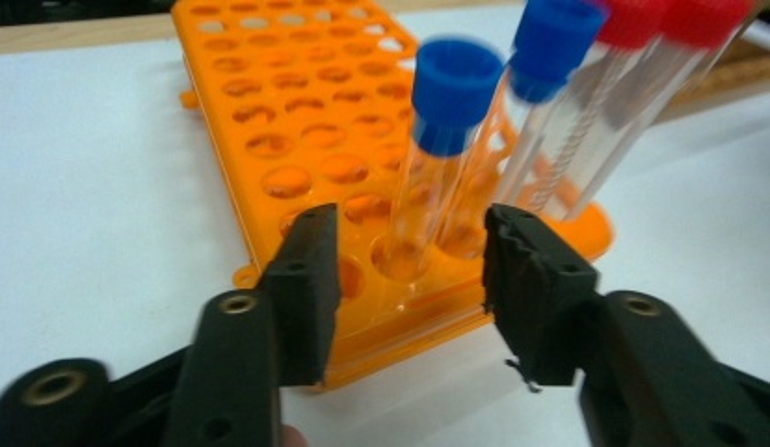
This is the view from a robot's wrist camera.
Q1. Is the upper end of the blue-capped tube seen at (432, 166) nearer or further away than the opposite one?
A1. nearer

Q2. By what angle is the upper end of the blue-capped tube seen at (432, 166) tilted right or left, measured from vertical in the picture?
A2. 17 deg right

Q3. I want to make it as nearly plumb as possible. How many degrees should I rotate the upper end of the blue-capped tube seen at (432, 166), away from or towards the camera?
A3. turn it 6 deg away from the camera

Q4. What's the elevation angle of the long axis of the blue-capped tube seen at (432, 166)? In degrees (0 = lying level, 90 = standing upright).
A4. 83 deg

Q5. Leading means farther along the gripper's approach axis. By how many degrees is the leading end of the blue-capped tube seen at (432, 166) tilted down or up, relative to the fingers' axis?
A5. 53 deg down

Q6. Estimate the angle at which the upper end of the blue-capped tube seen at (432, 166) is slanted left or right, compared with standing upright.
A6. 2 deg right

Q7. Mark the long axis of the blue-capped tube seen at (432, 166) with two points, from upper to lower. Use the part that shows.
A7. (470, 41) and (396, 279)

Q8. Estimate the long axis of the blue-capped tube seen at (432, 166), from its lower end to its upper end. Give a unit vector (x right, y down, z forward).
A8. (0.12, -0.57, -0.81)

